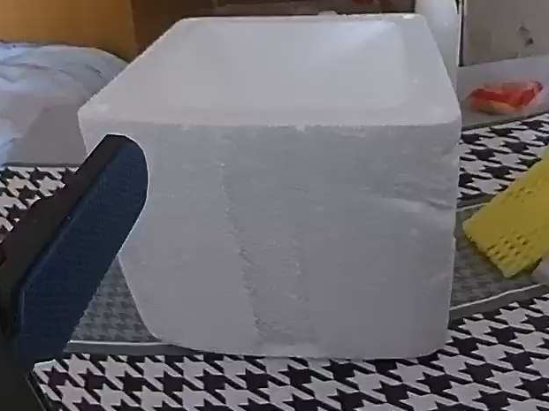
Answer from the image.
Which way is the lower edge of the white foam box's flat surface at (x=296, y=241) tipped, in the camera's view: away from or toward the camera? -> away
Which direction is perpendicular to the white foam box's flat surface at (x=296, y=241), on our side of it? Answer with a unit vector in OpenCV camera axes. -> [-0.14, 0.58, -0.80]
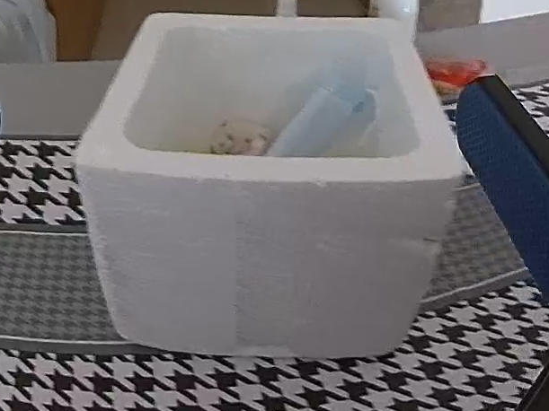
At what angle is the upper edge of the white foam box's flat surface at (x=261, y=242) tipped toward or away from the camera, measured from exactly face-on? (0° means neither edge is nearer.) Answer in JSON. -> {"direction": "toward", "degrees": 48}
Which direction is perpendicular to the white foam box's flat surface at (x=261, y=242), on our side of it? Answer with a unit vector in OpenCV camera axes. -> [-0.01, 0.70, -0.72]
